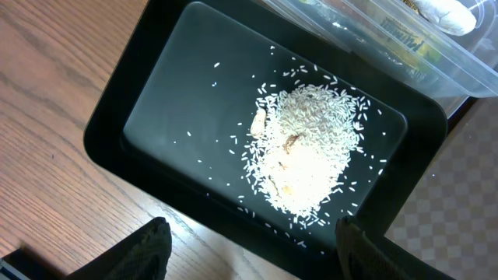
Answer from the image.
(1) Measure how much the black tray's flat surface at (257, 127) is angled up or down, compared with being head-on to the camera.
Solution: 1° down.
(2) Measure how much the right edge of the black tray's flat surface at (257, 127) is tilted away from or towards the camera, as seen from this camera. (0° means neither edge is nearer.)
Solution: 2° towards.
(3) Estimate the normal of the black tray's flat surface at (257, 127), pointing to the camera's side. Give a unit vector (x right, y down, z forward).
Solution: [-0.06, 0.06, -1.00]
